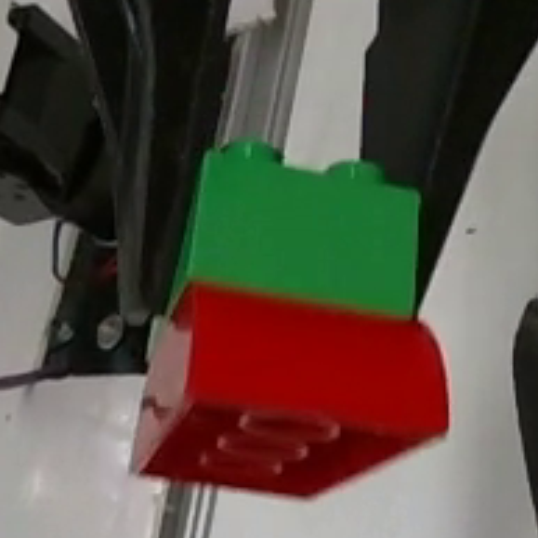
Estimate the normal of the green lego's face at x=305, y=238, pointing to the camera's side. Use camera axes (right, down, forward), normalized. x=0.24, y=-0.30, z=-0.92
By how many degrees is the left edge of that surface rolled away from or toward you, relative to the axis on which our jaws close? 14 degrees toward.
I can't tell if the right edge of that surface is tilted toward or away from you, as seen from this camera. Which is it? Away.
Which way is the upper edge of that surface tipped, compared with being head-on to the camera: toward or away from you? Away.
